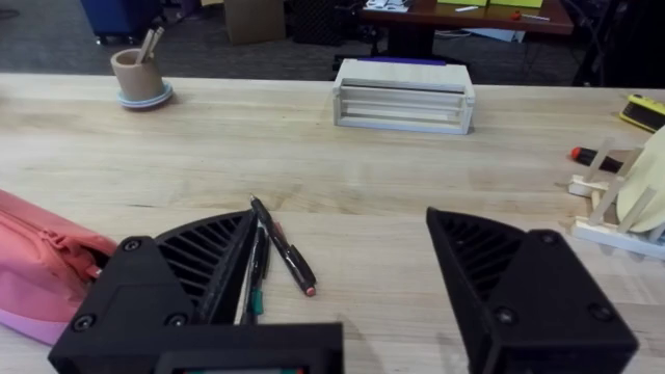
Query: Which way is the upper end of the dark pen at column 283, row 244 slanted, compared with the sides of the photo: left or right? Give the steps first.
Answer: Ends: upper column 250, row 196; lower column 316, row 293
Result: Left
